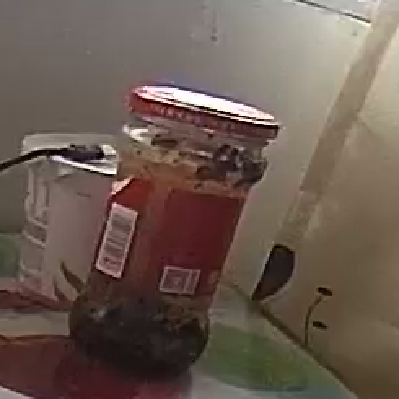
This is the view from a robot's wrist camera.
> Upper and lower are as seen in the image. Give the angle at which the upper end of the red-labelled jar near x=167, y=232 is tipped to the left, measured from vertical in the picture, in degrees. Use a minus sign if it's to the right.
-16
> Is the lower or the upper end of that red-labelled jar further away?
lower
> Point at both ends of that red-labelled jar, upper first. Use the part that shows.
x=208, y=94 and x=130, y=373
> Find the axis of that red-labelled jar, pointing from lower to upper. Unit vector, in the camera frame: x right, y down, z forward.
x=0.24, y=-0.95, z=-0.19
